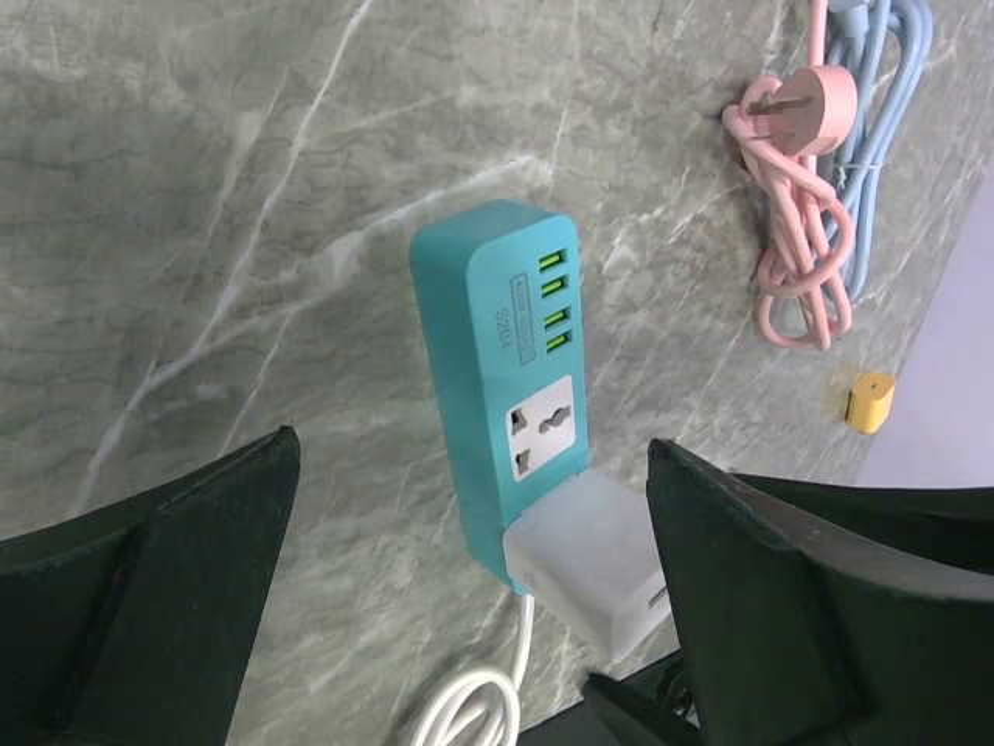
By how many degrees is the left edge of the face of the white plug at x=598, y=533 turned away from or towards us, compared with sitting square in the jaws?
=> 5 degrees away from us.
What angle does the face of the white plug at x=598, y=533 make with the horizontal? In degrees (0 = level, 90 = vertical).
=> 88 degrees.
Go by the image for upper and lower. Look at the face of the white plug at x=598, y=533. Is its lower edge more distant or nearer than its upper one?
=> Nearer.
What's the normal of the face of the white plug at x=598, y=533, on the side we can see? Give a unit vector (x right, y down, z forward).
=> [-0.09, -0.84, -0.53]
